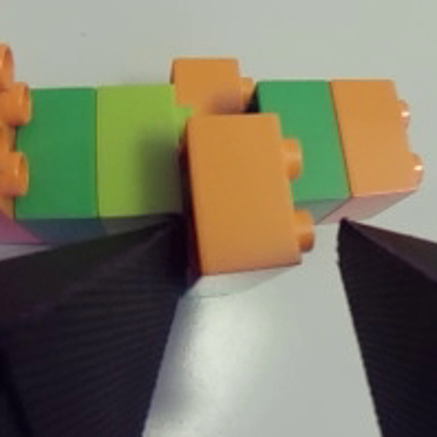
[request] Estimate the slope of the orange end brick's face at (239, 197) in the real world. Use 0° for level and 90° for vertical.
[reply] 13°
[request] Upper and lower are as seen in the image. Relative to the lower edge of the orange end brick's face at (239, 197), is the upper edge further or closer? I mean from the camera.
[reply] Further
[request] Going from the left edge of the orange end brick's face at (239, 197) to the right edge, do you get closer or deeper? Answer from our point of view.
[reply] Deeper
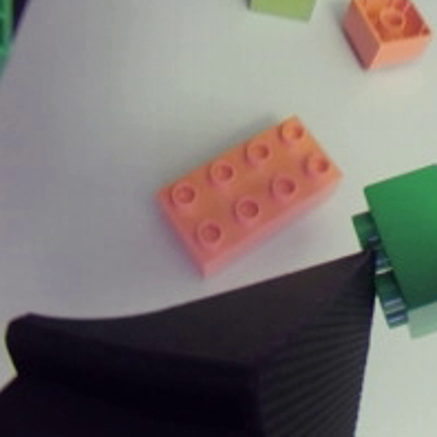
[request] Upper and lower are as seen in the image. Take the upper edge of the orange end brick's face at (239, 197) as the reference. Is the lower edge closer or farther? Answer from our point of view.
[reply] Closer
